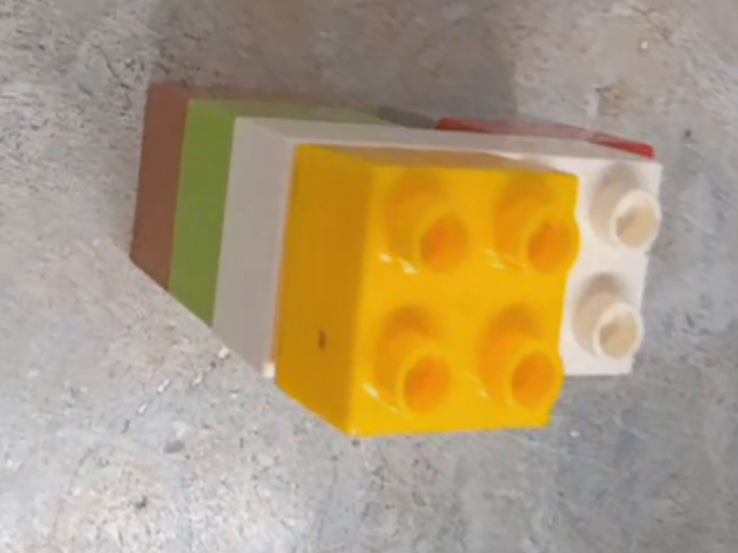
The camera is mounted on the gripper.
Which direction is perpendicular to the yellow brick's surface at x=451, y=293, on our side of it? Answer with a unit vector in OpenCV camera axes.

[0.48, 0.19, -0.86]

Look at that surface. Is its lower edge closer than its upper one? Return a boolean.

False

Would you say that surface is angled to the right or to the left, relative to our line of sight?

Right

